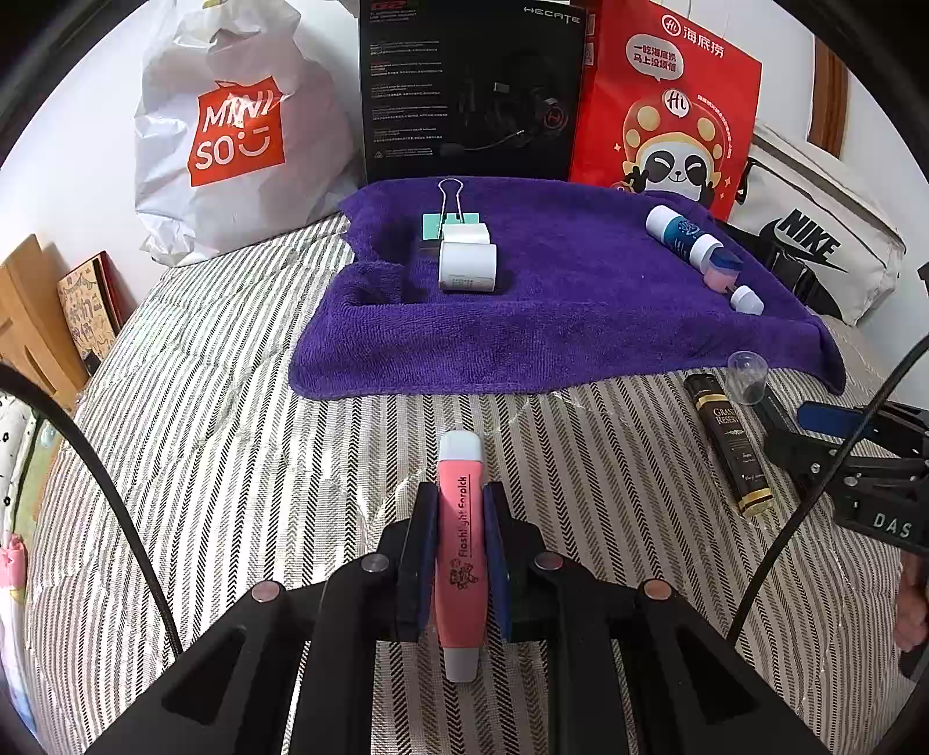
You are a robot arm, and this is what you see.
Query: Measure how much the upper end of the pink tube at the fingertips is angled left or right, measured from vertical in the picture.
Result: 0 degrees
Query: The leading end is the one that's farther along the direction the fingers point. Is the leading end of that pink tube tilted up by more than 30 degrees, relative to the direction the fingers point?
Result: Yes
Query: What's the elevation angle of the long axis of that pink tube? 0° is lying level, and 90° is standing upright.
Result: 7 degrees
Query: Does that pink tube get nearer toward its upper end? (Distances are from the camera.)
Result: No
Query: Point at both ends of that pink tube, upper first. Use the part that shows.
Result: <460, 430> and <460, 681>
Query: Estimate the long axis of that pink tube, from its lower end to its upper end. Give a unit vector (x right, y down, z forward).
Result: x=-0.01, y=-0.81, z=0.59
